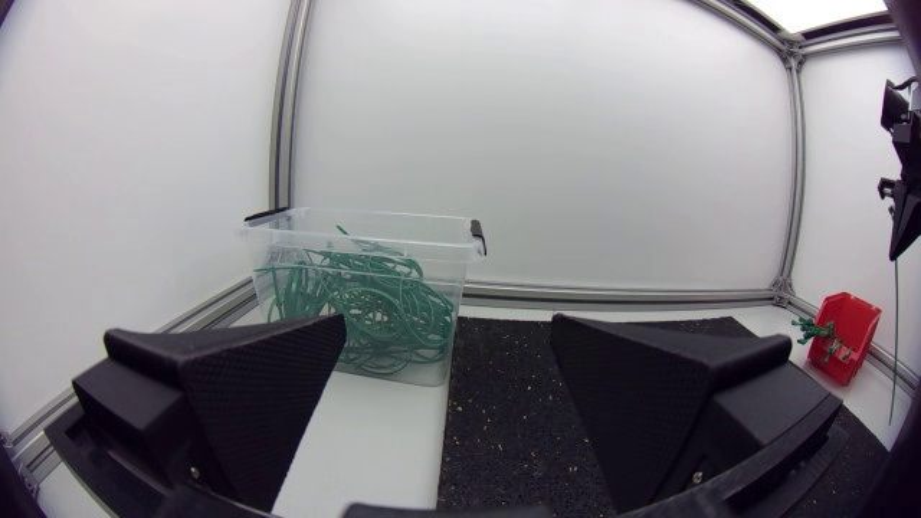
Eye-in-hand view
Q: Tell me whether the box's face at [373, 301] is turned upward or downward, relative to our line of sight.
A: down
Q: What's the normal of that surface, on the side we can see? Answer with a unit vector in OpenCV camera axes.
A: [-0.06, 0.38, -0.92]
